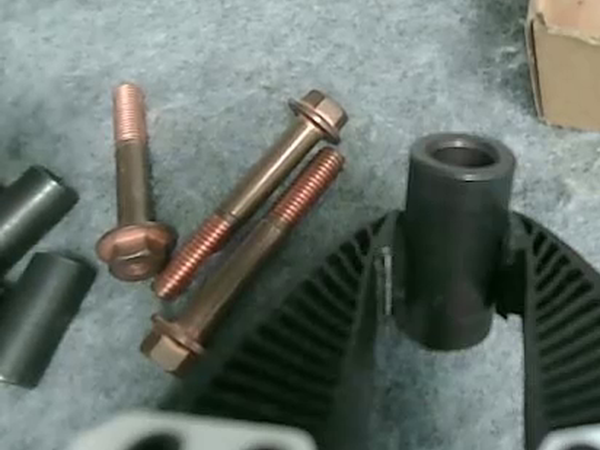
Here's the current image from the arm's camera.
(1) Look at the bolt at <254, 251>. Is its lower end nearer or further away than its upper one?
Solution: nearer
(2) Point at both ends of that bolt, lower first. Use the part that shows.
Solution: <157, 365> and <339, 153>
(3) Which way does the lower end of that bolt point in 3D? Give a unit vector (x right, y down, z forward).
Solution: (-0.61, 0.76, -0.22)
